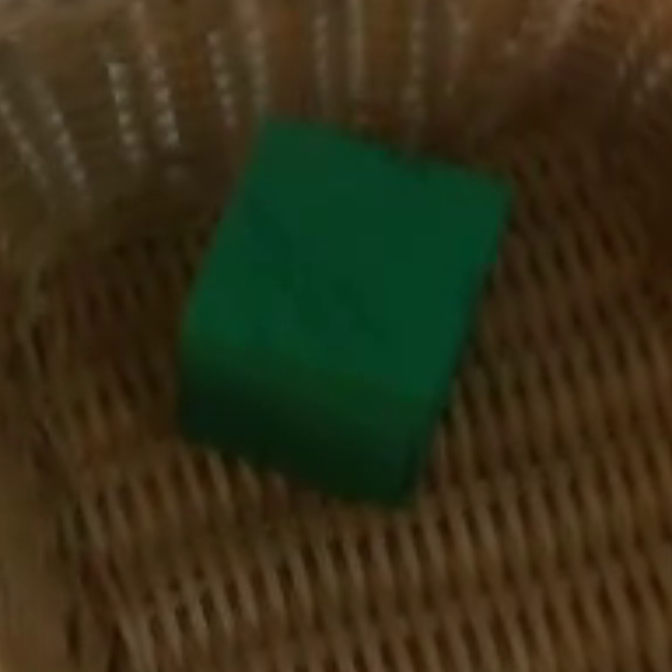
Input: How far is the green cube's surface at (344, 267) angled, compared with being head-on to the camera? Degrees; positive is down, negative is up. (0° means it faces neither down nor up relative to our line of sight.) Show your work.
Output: Normal (right, down, forward): x=0.03, y=-0.45, z=-0.89
Result: -28
